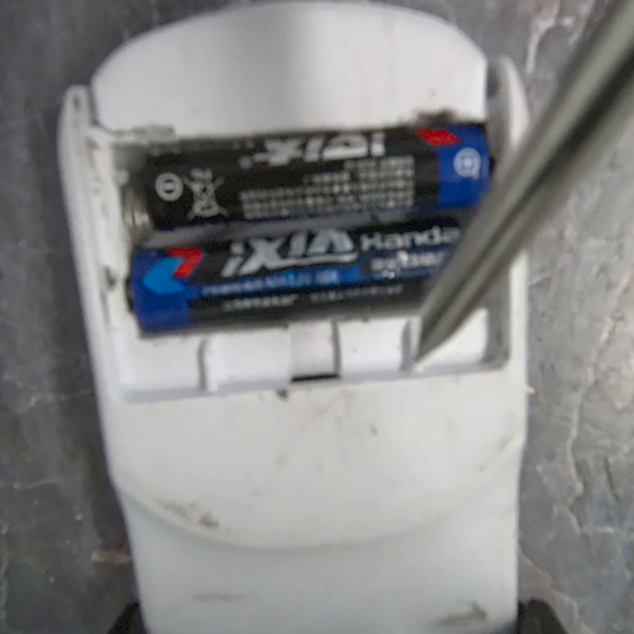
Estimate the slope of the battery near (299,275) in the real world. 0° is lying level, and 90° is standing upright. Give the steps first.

Ends: right (463,253); left (130,298)
Axis, left to right (right, down, forward): x=0.99, y=-0.13, z=0.04
Up: x=-0.01, y=0.24, z=-0.97
Result: 5 deg

